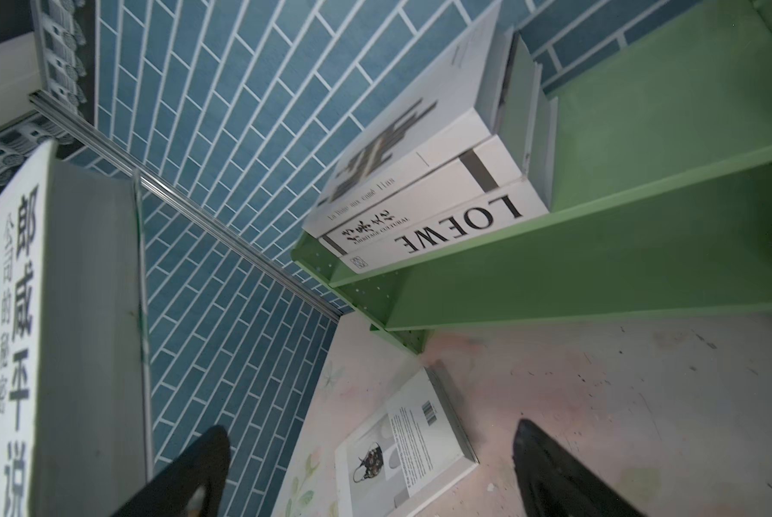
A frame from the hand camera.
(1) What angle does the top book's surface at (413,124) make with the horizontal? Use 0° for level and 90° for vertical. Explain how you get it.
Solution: Normal (right, down, forward): (-0.69, -0.55, -0.47)
Up: (-0.67, -0.59, -0.45)
Result: 3 deg
